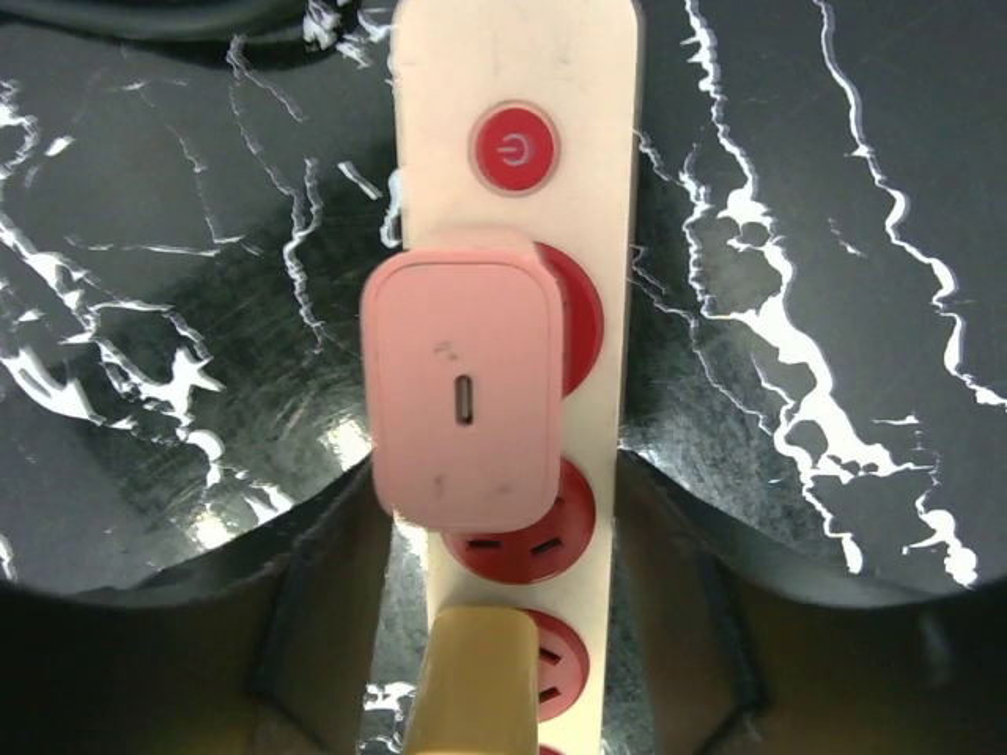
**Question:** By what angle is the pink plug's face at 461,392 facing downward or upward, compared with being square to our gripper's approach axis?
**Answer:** 31 degrees up

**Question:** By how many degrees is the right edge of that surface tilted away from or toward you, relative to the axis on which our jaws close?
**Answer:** 1 degree away

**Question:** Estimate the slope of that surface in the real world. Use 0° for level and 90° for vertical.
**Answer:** 3 degrees

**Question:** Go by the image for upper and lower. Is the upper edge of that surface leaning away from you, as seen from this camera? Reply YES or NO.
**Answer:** NO

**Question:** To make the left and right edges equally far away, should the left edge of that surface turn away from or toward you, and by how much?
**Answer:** Turn it 4 degrees toward me

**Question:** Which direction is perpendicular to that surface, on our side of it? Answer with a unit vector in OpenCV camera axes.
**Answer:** [0.00, 0.32, -0.95]

